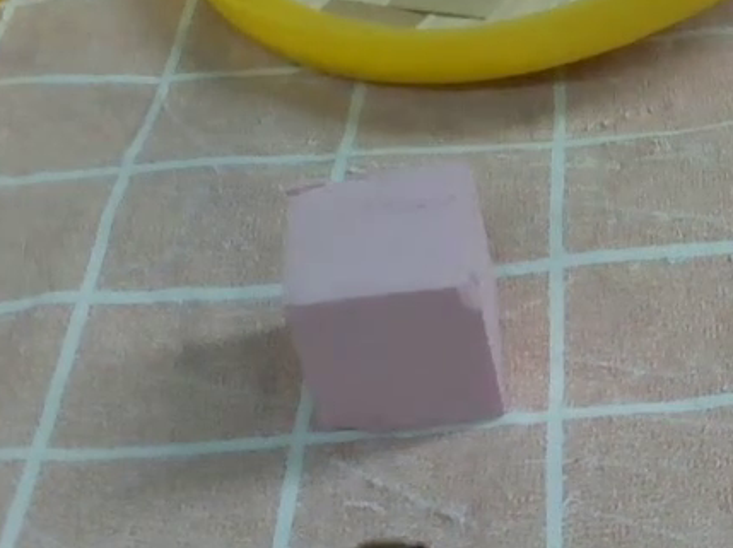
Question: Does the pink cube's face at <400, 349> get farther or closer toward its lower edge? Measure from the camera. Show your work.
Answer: Normal (right, down, forward): [-0.06, 0.67, -0.74]
Result: Farther

